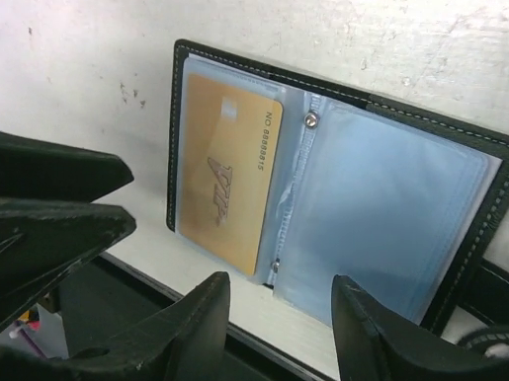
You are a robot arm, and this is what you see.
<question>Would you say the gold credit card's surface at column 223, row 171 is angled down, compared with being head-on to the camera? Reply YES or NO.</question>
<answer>YES</answer>
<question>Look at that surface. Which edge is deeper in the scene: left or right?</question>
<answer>left</answer>
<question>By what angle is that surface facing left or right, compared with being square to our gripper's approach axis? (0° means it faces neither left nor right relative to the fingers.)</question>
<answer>38 deg left</answer>
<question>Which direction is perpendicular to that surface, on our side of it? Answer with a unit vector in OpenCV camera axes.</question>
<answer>(-0.64, 0.22, -0.74)</answer>
